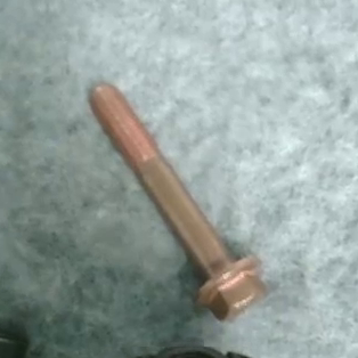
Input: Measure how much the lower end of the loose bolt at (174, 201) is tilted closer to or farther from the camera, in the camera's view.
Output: Closer by 23°
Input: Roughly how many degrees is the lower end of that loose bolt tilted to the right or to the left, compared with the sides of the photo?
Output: Right by 34°
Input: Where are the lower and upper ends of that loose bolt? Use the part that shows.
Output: (245, 308) and (97, 84)
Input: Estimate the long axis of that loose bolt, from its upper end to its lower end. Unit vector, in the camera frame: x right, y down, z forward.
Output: [0.51, 0.76, -0.40]
